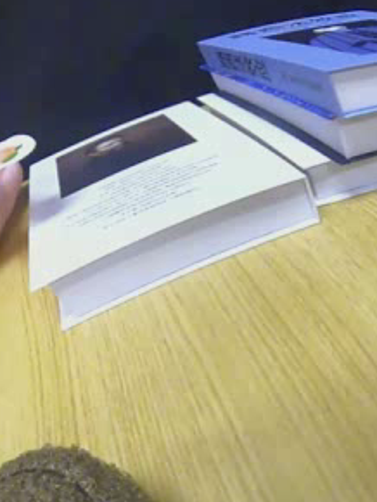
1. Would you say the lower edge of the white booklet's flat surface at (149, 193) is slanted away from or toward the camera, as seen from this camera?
toward the camera
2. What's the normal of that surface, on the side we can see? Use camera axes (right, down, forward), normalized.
x=-0.36, y=-0.78, z=-0.52
